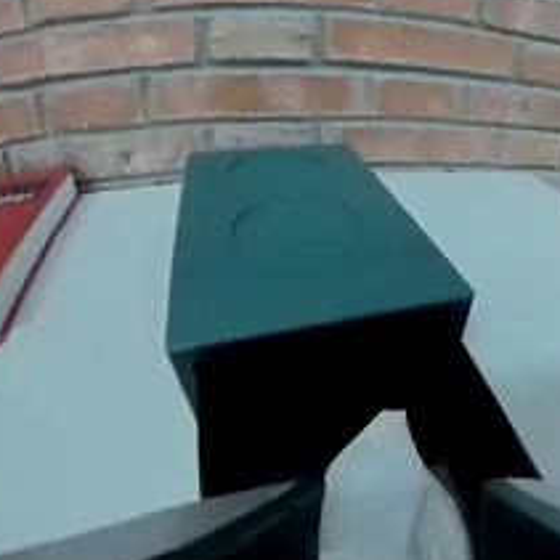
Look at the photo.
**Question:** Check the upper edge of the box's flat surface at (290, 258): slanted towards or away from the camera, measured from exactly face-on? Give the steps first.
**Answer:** Normal (right, down, forward): x=-0.06, y=-0.79, z=-0.61
Result: away

